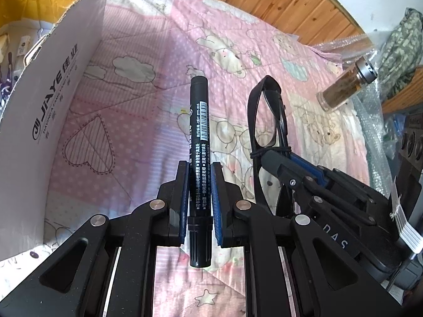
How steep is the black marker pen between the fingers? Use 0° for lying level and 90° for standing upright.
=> 3°
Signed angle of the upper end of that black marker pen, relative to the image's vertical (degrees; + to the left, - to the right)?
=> 0
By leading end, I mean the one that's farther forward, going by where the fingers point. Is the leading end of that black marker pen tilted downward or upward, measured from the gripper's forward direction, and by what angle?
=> 48° upward
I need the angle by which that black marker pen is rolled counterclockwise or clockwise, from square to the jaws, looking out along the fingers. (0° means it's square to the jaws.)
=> 0°
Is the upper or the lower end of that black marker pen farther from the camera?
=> The upper end
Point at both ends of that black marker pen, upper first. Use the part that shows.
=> <199, 76> and <200, 267>
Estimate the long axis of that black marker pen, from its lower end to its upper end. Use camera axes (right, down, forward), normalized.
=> [-0.02, -0.97, 0.25]
